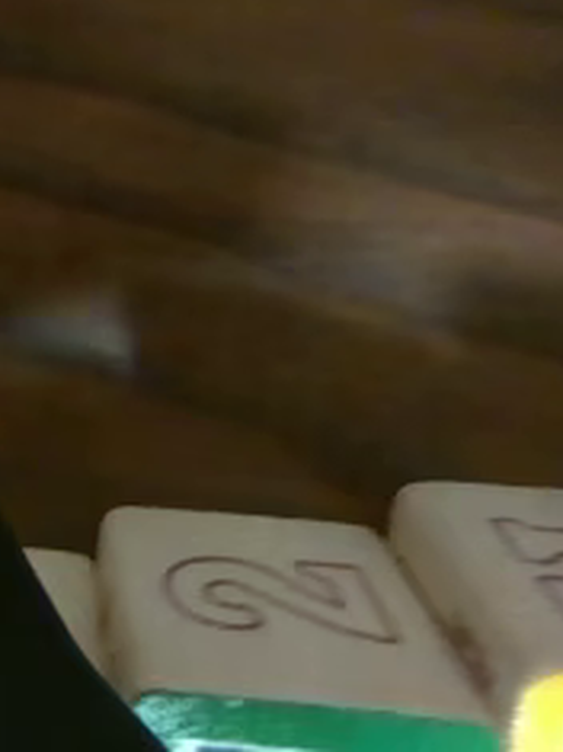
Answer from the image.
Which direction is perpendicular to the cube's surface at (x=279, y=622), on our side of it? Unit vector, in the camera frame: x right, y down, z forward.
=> (0.08, -0.93, -0.35)
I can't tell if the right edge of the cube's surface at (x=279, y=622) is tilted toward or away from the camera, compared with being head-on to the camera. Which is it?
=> Away.
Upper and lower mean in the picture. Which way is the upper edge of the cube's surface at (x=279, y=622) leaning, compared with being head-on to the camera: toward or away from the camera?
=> Away.
